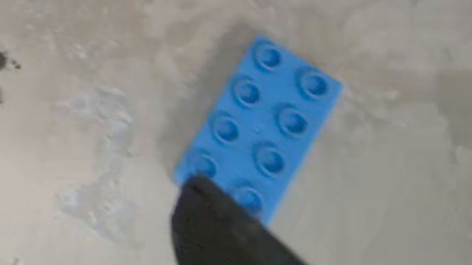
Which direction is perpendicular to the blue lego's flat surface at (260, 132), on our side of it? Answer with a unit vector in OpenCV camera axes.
[0.15, -0.19, -0.97]
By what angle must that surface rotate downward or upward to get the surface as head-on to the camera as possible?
turn it downward by 11°
